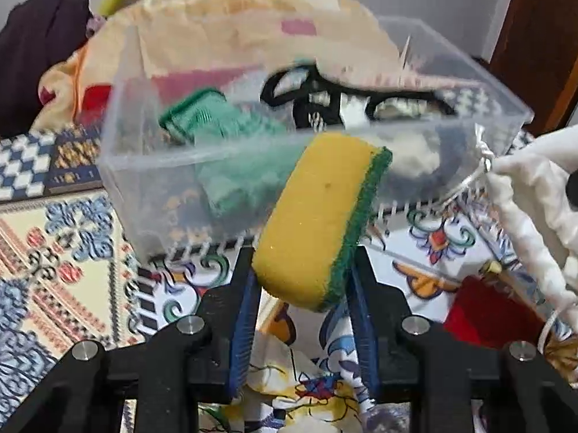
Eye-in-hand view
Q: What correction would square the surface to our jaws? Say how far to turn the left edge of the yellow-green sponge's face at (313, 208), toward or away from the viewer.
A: turn it toward the viewer by 1 degree
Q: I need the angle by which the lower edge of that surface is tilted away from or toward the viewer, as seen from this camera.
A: toward the viewer by 28 degrees
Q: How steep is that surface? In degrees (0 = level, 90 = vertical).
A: 14 degrees
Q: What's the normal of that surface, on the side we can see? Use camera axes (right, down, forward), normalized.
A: [-0.04, -0.45, -0.89]
